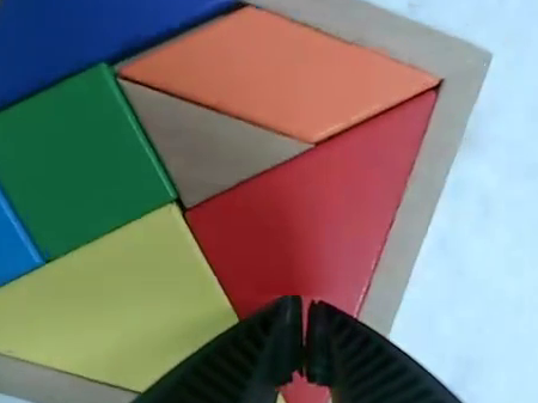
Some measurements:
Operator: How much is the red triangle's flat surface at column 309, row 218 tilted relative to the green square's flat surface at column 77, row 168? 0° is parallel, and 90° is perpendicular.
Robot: 1 degree
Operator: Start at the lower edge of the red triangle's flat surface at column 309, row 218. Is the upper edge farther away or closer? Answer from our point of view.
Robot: closer
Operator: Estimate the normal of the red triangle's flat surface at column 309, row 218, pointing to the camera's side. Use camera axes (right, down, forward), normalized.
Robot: (-0.01, 0.13, -0.99)
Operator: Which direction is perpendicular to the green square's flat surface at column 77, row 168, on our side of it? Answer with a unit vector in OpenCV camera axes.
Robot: (-0.02, 0.14, -0.99)
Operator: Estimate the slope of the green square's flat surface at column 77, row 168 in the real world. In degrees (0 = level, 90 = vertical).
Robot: 3 degrees
